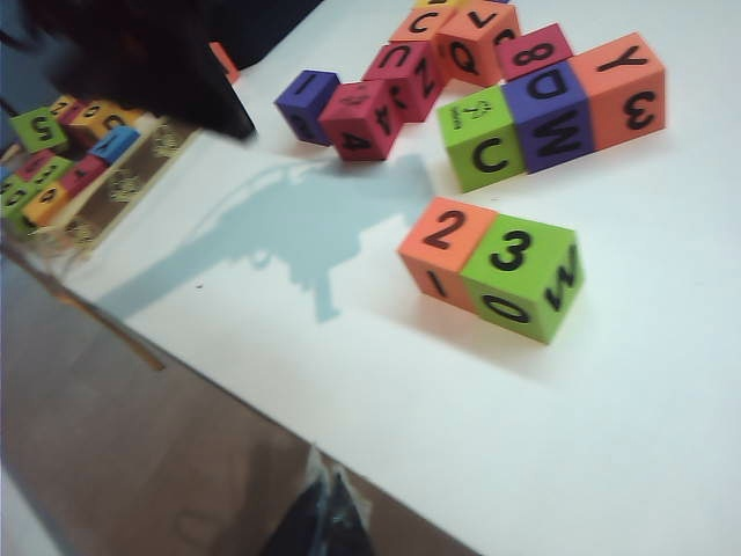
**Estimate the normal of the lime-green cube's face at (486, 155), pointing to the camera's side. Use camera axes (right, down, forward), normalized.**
(0.05, 0.78, -0.62)

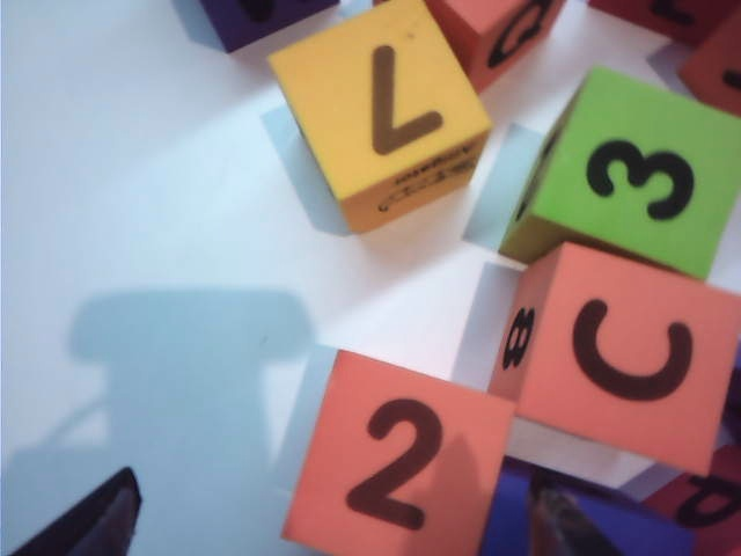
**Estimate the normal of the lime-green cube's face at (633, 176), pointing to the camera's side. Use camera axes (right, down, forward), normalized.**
(-0.04, -0.15, -0.99)

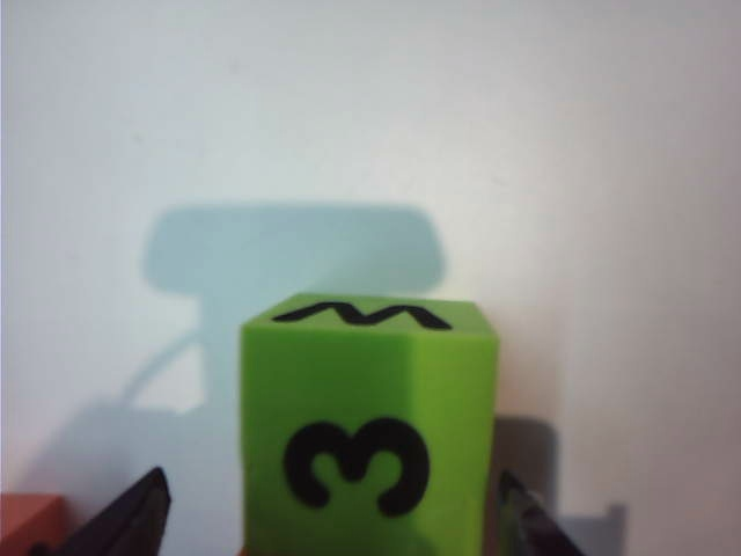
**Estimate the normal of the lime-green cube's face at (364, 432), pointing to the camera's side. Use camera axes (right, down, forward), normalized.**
(-0.04, 0.13, -0.99)

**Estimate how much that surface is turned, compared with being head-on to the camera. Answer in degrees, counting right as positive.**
-3

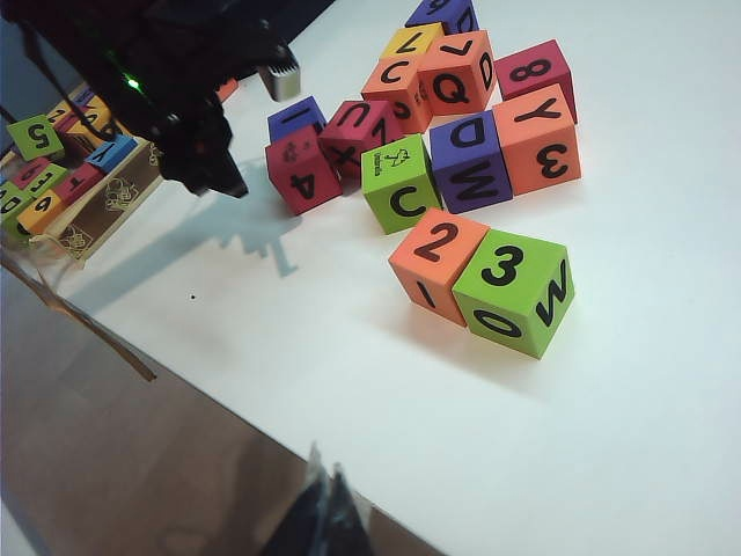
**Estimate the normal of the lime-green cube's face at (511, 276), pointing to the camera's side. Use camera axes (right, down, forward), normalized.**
(-0.38, -0.57, -0.73)

